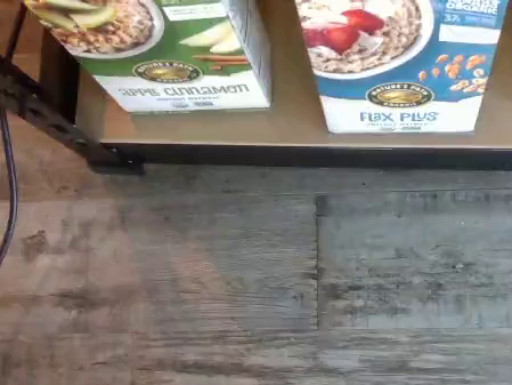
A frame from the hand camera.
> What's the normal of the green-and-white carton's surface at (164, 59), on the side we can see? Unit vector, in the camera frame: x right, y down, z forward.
(0.00, 0.96, -0.28)
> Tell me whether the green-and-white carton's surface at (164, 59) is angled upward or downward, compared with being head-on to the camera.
Down
